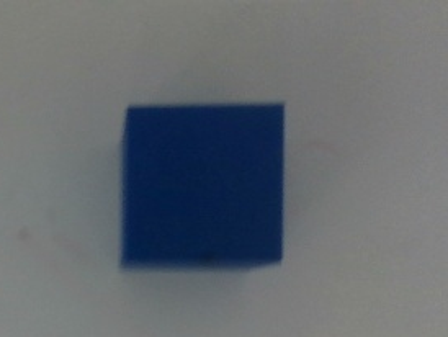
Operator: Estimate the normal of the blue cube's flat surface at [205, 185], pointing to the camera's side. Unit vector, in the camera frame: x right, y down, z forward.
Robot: x=0.15, y=-0.20, z=-0.97
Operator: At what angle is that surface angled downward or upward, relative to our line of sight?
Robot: 10° upward.
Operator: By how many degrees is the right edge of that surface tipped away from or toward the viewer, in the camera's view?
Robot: 7° away from the viewer.
